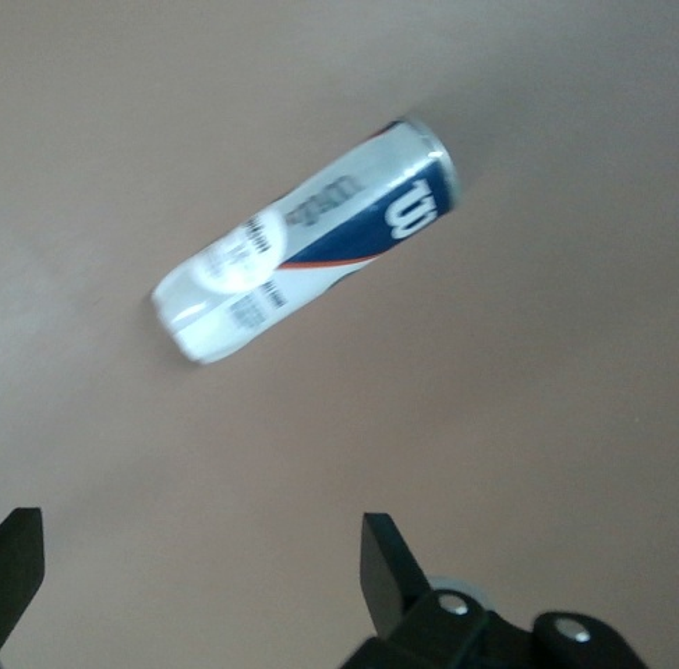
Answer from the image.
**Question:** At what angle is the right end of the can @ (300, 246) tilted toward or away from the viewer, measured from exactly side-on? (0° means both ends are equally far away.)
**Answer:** 4° away

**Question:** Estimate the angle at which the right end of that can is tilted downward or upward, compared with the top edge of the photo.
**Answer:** 35° up

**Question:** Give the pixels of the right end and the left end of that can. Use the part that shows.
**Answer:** (444, 146) and (170, 336)

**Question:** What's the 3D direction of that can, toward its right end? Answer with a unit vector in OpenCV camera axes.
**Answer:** [0.83, -0.56, 0.04]

